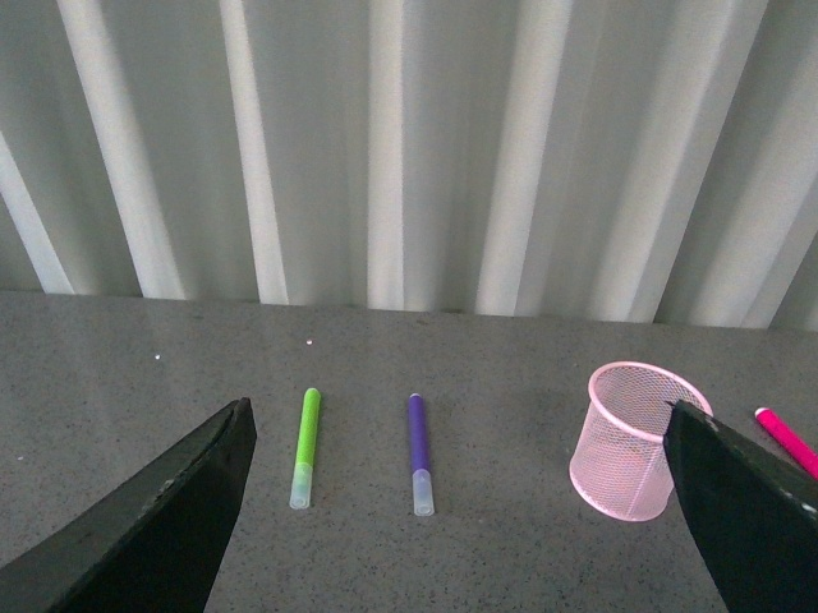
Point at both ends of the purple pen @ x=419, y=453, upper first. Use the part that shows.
x=415, y=393 and x=425, y=515

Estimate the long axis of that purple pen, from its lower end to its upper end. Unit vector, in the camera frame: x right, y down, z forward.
x=-0.04, y=-0.51, z=0.86

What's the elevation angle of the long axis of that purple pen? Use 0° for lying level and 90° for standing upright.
1°.

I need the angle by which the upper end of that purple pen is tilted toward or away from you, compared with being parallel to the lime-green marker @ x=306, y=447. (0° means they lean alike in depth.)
2° away.

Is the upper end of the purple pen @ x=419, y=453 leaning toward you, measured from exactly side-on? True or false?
False.

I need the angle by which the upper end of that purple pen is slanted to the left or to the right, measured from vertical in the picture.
5° left.

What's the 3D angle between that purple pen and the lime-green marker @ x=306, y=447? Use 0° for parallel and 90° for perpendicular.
2°.

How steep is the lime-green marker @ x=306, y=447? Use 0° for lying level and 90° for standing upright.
2°.

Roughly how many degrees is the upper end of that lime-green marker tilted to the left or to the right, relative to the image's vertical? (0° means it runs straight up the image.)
7° right.

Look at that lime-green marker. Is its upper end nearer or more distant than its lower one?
More distant.

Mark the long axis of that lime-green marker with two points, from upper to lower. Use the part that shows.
x=313, y=388 and x=298, y=509

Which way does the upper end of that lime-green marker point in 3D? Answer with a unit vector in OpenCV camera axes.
x=-0.07, y=-0.53, z=0.85

